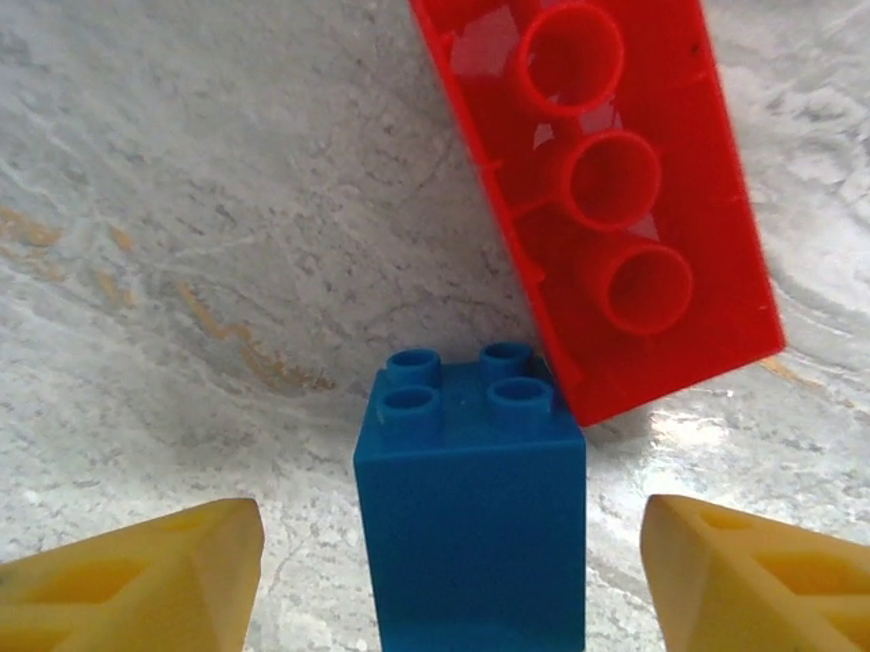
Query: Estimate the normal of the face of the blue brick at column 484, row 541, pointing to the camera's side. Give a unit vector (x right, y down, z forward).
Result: (0.02, 0.30, -0.95)
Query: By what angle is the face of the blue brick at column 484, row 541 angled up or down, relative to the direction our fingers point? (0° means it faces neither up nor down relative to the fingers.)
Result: Up by 8°
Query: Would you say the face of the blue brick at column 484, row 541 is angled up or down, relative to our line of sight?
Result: Down
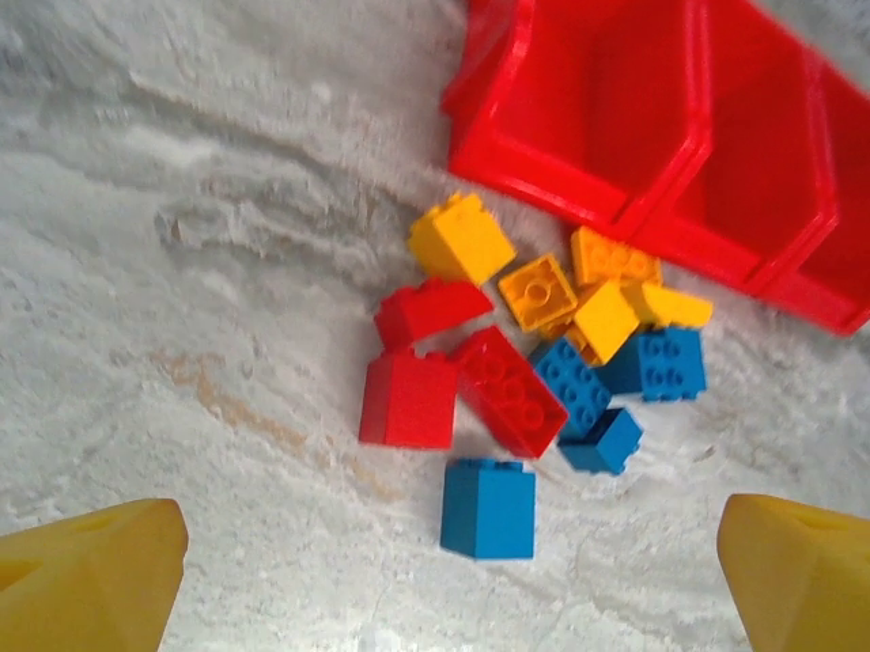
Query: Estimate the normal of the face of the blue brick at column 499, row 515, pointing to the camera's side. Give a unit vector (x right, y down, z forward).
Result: (0.43, -0.20, -0.88)
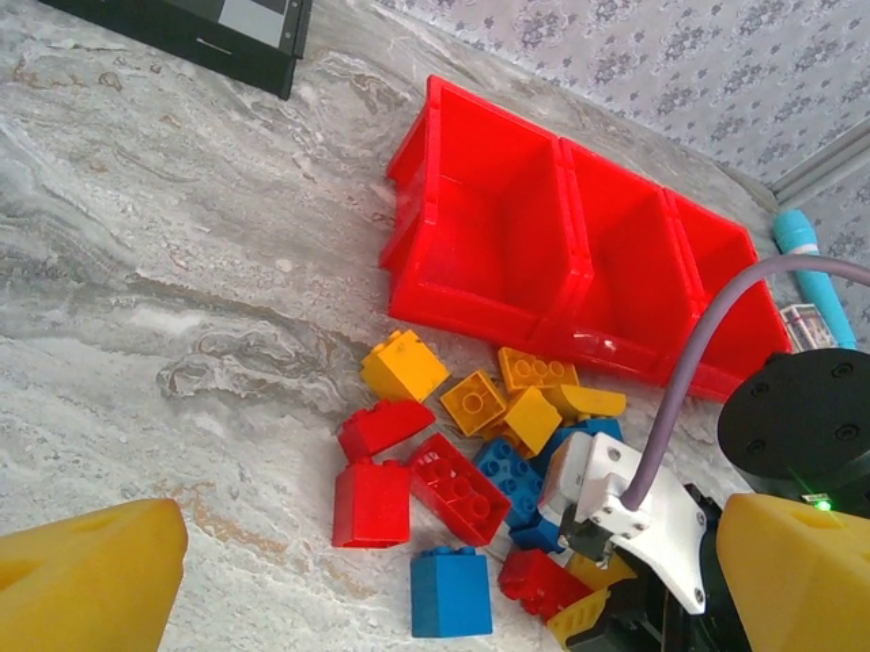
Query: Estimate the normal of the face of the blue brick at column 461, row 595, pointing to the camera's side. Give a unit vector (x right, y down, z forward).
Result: (0.43, -0.45, -0.78)
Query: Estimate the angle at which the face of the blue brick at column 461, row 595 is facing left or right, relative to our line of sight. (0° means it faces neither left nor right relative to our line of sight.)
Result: Right by 28°
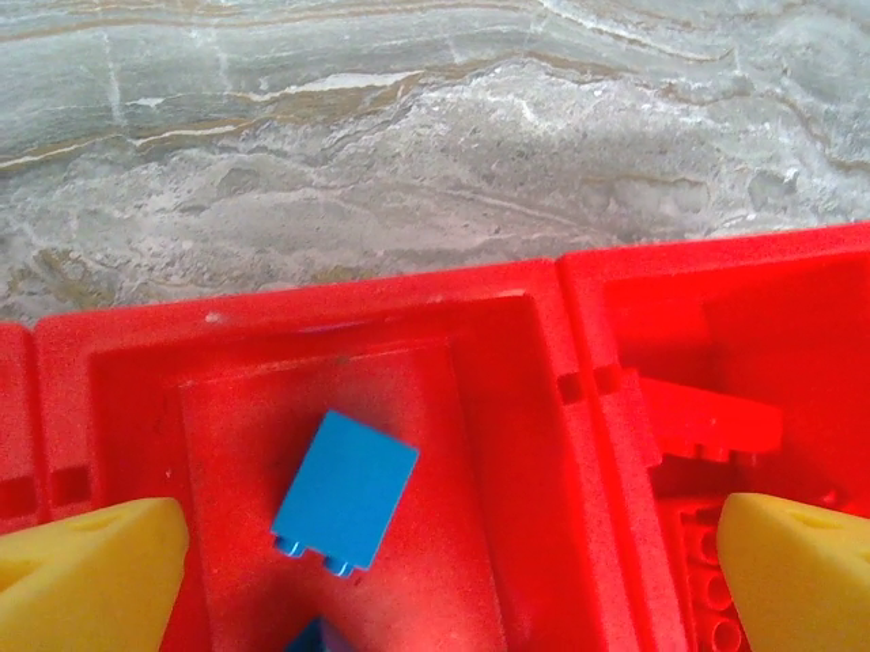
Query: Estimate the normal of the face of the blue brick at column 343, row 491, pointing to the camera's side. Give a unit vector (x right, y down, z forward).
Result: (0.24, -0.21, -0.95)
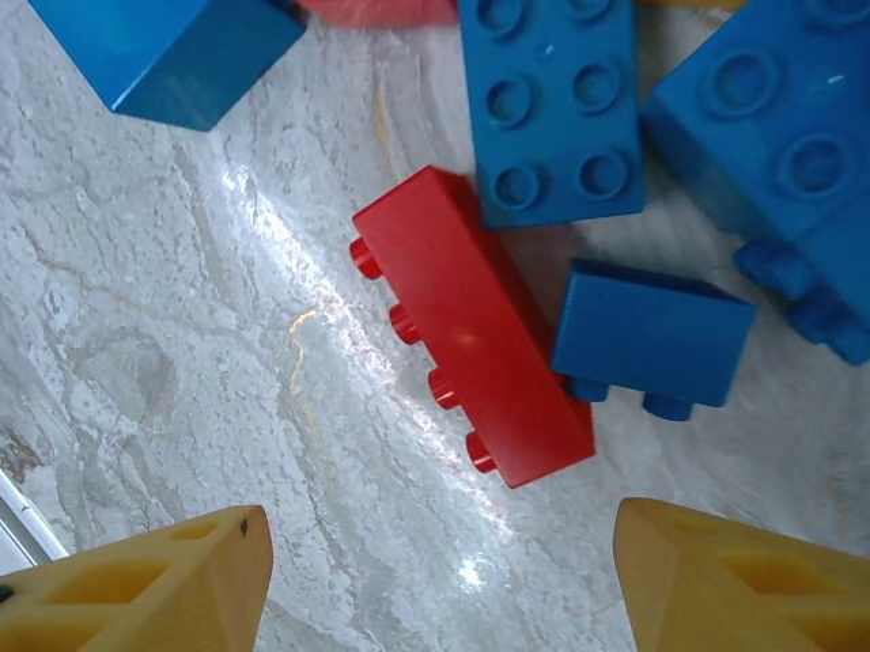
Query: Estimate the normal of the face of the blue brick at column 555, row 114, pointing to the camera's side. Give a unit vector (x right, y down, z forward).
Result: (-0.26, 0.23, -0.94)
